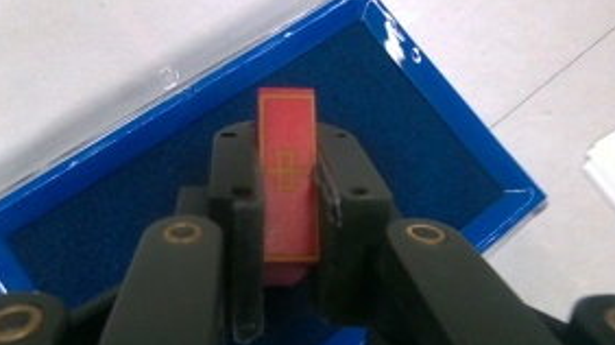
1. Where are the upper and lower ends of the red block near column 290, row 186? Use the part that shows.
column 284, row 87 and column 297, row 284
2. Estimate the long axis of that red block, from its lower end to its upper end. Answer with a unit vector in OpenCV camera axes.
(-0.07, -0.97, 0.21)
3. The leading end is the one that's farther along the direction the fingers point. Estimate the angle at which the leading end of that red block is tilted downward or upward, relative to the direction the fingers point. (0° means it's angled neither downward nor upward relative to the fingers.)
upward by 64 degrees
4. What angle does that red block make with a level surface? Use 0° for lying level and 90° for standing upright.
6 degrees
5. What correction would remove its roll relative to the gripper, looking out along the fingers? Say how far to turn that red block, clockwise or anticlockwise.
turn it clockwise by 3 degrees
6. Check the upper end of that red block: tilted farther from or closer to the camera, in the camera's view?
farther from the camera
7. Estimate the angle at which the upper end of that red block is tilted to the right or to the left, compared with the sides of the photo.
to the left by 4 degrees
